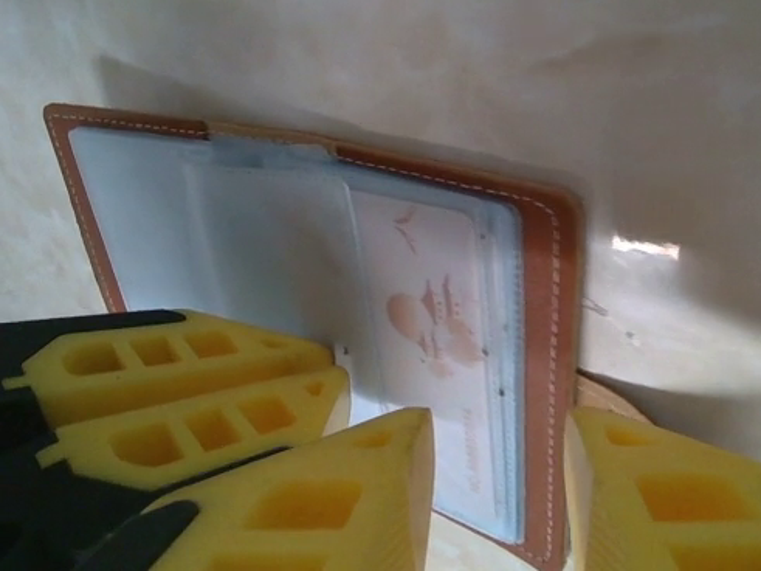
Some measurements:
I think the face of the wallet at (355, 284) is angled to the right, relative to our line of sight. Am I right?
Nope.
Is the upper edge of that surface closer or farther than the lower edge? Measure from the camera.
Closer.
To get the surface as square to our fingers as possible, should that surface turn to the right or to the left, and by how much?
Turn it right by 29°.
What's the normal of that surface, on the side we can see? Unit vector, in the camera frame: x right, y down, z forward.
(-0.61, 0.47, -0.64)
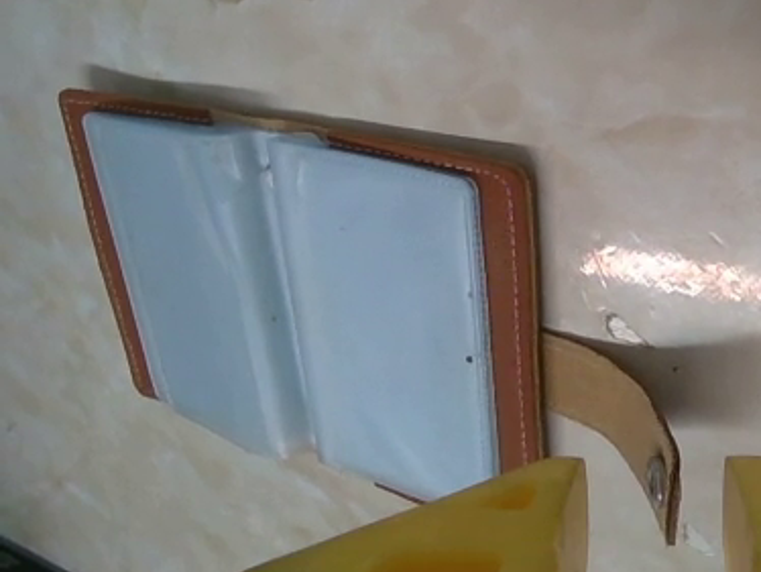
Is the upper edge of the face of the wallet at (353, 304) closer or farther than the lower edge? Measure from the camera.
Closer.
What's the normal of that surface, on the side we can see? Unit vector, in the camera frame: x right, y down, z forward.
(-0.63, 0.40, -0.67)
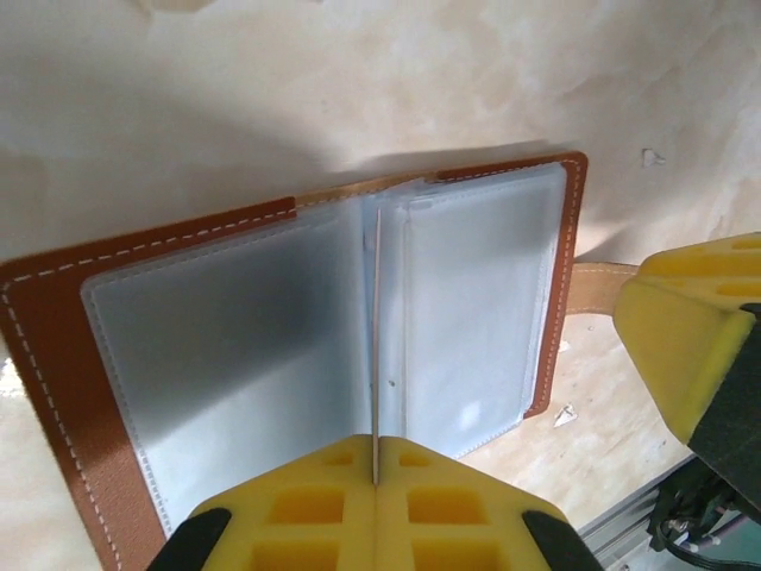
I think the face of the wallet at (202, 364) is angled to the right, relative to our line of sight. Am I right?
Yep.
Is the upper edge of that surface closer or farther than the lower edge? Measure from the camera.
Closer.
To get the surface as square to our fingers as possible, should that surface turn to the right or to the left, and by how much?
Turn it left by 30°.
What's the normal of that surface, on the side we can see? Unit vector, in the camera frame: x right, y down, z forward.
(0.51, 0.31, -0.80)
